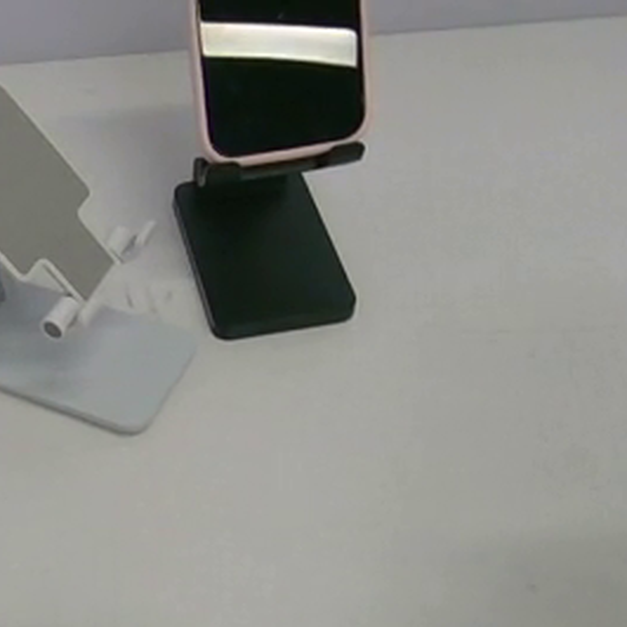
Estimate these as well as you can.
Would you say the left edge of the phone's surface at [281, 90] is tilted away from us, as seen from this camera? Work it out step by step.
Normal (right, down, forward): (0.27, 0.02, -0.96)
Result: No
